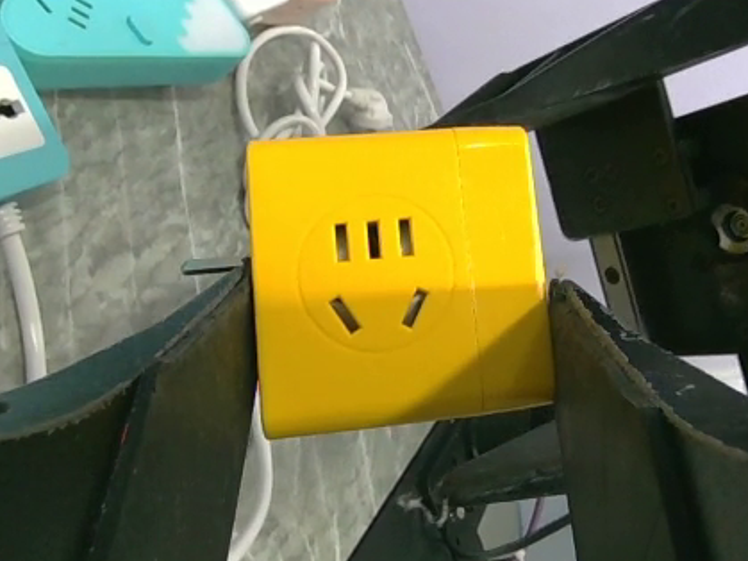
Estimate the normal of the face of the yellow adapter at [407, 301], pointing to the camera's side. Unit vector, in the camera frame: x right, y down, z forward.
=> x=-0.02, y=0.10, z=-0.99
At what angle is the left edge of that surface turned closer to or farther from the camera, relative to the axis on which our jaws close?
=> Closer by 5 degrees
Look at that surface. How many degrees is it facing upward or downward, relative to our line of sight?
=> Down by 8 degrees
